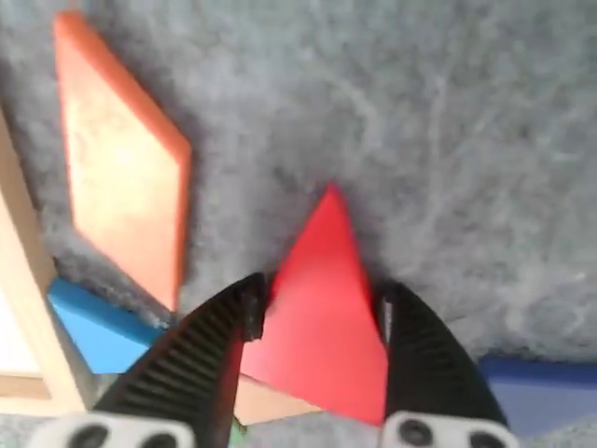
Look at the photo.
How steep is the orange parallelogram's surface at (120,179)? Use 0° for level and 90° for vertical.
2 degrees.
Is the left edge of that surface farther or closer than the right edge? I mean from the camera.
Farther.
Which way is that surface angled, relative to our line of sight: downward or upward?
Down.
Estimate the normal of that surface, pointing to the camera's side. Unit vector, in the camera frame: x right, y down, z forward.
x=-0.08, y=0.54, z=-0.84
